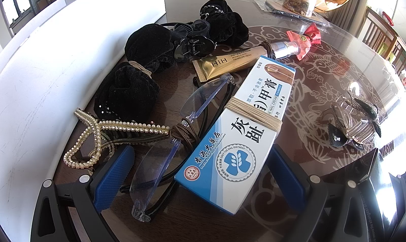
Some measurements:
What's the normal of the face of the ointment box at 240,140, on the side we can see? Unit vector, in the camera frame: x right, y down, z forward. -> x=0.00, y=-0.51, z=-0.86
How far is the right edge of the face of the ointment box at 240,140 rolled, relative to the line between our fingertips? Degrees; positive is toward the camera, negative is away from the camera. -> 2
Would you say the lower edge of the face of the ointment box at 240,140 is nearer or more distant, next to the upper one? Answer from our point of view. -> nearer
